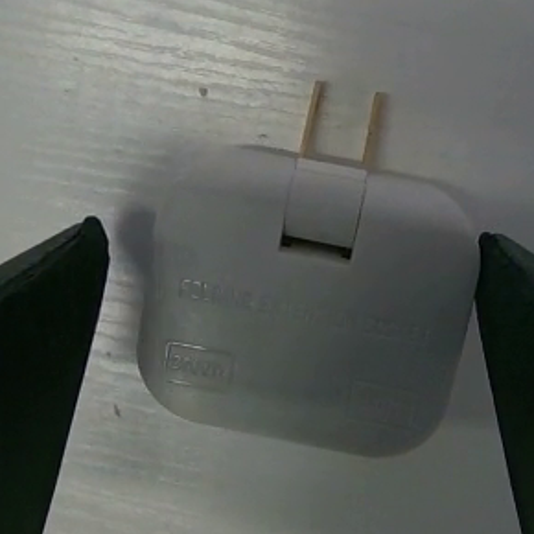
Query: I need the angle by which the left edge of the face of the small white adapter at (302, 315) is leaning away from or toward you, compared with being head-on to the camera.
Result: Away by 7 degrees
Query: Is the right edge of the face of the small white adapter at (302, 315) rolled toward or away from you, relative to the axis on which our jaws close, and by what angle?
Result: Toward by 5 degrees
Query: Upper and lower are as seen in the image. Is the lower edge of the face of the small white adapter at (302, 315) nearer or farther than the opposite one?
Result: Farther
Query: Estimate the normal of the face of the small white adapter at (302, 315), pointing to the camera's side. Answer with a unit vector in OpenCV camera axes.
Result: x=-0.17, y=0.25, z=-0.95
